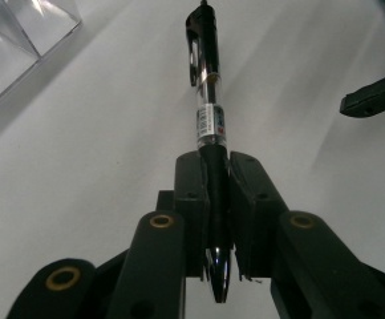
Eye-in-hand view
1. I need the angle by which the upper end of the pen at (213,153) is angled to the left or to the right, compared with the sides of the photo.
left by 4 degrees
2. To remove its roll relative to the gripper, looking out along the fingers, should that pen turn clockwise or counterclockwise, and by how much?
turn it CW by 3 degrees
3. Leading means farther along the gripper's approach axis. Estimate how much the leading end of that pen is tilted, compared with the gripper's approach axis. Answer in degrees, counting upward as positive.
47
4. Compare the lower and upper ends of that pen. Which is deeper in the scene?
upper
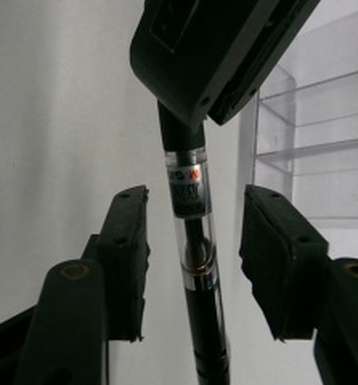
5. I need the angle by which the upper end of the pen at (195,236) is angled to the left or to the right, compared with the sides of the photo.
left by 8 degrees
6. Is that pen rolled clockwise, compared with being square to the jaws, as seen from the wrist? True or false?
false
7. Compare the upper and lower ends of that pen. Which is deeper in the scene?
lower
